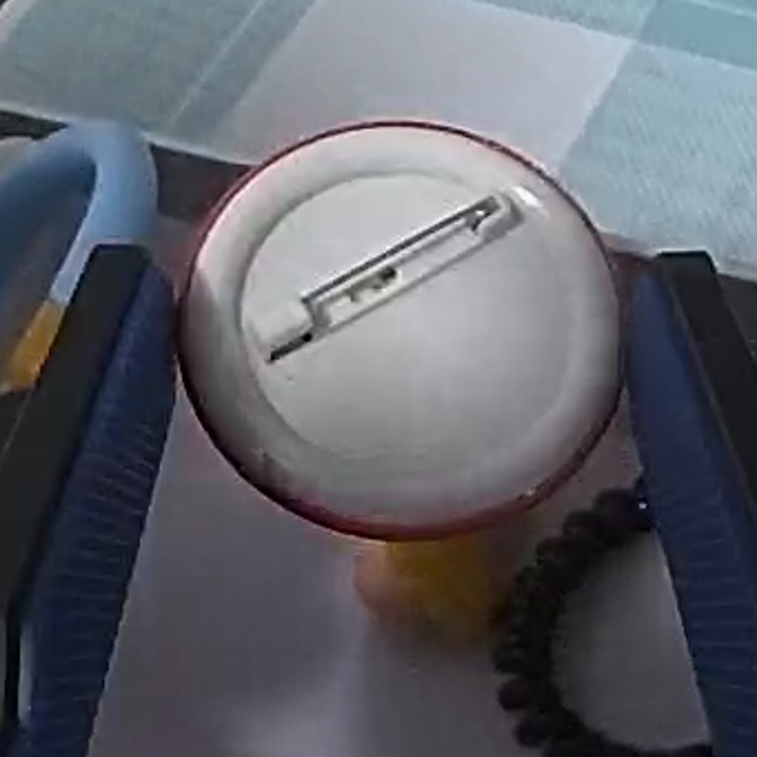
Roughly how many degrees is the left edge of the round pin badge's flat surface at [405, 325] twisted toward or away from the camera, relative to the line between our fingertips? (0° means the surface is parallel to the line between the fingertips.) 0°
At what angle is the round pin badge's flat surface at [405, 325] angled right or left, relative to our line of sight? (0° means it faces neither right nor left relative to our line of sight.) 0°
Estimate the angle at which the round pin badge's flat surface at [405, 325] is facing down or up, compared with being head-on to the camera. Up by 18°
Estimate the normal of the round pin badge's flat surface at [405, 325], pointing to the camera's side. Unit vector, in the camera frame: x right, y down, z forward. (-0.02, -0.27, -0.96)
